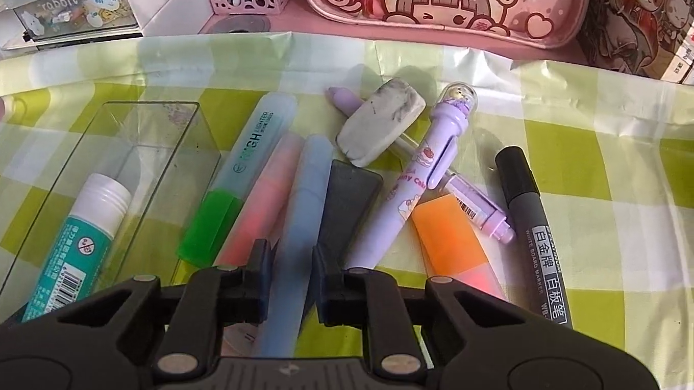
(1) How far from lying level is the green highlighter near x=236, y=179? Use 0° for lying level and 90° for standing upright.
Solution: 2°.
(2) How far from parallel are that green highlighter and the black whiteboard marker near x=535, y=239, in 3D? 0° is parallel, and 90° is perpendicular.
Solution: 20°.
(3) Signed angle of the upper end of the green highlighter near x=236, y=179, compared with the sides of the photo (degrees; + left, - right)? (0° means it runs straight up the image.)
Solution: -28
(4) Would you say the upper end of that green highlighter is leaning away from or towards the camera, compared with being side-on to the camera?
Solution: Away.
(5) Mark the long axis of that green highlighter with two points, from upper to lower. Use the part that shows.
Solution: x=283, y=94 and x=191, y=265
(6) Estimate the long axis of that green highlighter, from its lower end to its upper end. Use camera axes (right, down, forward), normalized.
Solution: (0.30, -0.83, 0.47)
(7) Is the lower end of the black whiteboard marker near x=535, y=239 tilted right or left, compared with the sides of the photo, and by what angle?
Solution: 16° right.
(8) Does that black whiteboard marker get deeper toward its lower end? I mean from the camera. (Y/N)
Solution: N
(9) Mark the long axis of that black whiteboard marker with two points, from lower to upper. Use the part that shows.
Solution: x=556, y=332 and x=504, y=147
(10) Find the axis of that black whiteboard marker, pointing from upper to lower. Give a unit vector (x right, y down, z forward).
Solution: (0.04, 0.82, -0.57)
